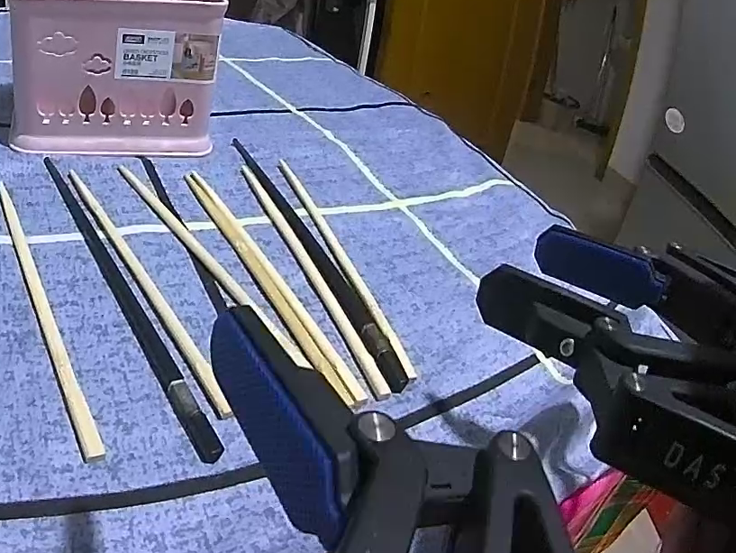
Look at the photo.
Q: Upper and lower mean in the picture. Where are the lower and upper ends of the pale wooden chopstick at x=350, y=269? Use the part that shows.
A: x=413, y=379 and x=279, y=163
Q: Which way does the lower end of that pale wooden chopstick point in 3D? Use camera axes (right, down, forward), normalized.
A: (0.45, 0.64, -0.62)
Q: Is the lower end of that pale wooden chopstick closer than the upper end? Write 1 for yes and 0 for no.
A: 1
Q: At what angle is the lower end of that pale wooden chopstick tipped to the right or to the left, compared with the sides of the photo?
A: to the right by 32 deg
